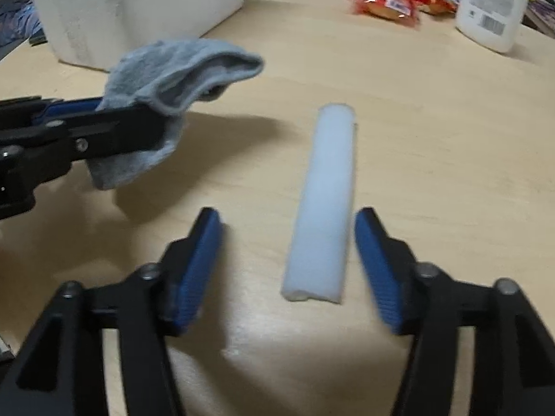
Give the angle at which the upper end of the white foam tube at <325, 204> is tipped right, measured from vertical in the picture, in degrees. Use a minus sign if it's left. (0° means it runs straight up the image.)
8
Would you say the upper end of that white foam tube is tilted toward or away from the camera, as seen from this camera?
Away
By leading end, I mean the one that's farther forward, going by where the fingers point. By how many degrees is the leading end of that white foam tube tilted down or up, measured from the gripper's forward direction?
32 degrees up
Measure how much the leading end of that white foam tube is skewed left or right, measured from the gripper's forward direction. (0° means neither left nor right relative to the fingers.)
13 degrees right
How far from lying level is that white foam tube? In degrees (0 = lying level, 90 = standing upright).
1 degree
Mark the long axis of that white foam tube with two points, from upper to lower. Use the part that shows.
<336, 104> and <310, 303>
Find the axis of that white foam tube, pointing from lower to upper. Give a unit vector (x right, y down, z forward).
[0.20, -0.85, 0.48]
